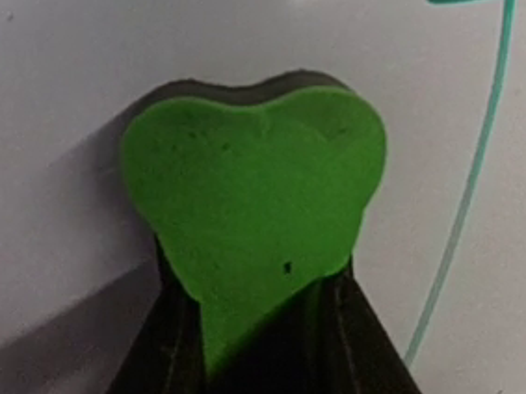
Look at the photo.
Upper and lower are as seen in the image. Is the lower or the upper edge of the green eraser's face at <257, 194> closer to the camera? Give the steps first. Normal (right, down, forward): [0.10, 0.19, -0.98]
Result: Upper
